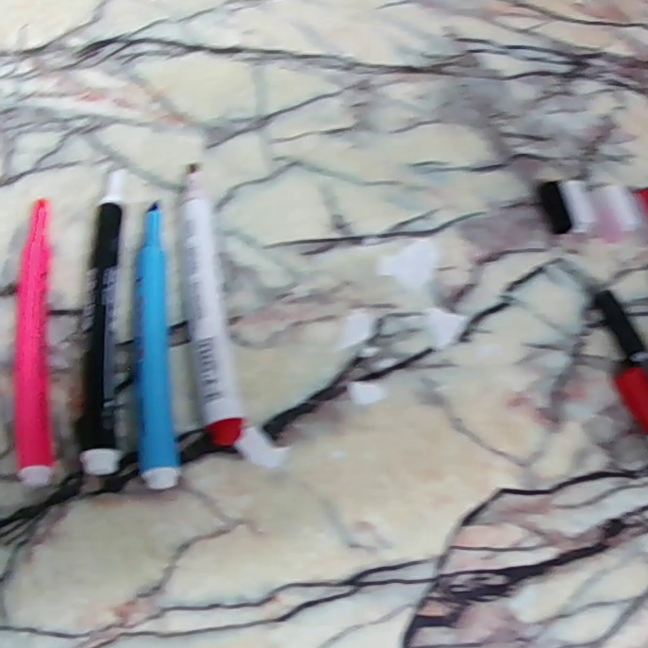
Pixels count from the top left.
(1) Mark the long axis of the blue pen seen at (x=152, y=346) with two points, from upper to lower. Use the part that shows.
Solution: (x=155, y=204) and (x=163, y=489)
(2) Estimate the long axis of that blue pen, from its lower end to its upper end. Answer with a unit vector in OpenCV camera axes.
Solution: [-0.13, -0.92, 0.38]
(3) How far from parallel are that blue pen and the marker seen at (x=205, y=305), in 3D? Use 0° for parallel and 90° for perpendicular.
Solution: 5 degrees
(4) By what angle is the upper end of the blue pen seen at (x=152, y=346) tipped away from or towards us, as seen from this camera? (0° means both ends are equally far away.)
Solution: away by 23 degrees
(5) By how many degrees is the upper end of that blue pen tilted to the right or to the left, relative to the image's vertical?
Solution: left by 2 degrees
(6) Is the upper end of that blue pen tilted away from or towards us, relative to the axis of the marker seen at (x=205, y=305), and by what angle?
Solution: towards by 1 degree
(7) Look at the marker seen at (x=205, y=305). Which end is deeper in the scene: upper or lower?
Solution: upper
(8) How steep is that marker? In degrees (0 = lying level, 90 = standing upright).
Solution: 2 degrees
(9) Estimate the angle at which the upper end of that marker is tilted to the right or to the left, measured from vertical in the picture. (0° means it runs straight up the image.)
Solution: left by 7 degrees
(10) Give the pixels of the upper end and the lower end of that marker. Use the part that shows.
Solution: (x=194, y=164) and (x=229, y=446)
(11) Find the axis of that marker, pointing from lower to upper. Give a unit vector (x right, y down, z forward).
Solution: [-0.21, -0.91, 0.37]
